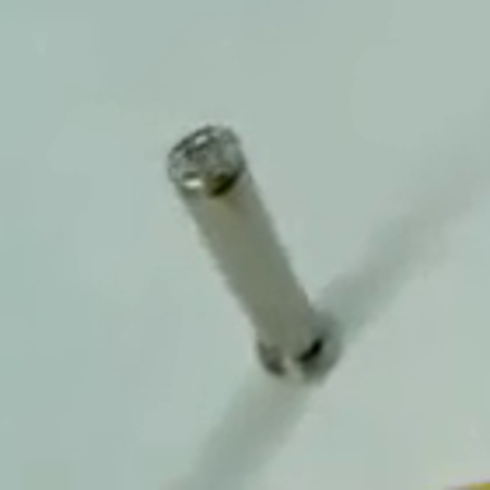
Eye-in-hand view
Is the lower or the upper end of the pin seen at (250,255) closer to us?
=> the upper end
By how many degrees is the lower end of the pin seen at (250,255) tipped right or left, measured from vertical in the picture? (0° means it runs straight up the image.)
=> 26 deg right
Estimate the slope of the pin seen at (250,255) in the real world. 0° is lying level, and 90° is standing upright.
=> 89 deg
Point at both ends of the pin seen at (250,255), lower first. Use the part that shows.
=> (314,375) and (193,131)
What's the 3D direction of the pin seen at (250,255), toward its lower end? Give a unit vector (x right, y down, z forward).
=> x=0.29, y=0.57, z=0.77
